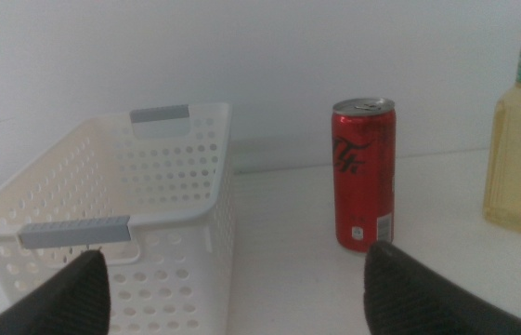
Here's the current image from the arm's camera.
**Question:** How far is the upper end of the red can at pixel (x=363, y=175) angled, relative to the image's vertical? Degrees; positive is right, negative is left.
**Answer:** -1

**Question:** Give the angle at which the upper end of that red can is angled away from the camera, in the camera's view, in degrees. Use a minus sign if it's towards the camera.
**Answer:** -27

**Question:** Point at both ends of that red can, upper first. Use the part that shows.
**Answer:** (x=362, y=98) and (x=364, y=252)

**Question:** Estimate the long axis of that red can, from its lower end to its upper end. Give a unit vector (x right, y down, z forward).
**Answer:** (-0.11, -0.90, -0.42)

